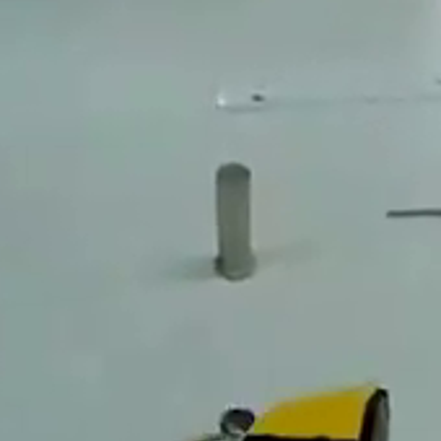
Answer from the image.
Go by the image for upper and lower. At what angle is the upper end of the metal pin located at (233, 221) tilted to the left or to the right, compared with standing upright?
0 deg

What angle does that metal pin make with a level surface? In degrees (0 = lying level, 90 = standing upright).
87 deg

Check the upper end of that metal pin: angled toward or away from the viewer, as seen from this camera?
Toward

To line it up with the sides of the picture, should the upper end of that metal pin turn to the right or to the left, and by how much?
Turn it 1 deg right

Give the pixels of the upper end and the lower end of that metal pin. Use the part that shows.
(234, 164) and (235, 278)

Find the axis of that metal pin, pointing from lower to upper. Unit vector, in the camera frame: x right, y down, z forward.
x=-0.01, y=-0.82, z=-0.58

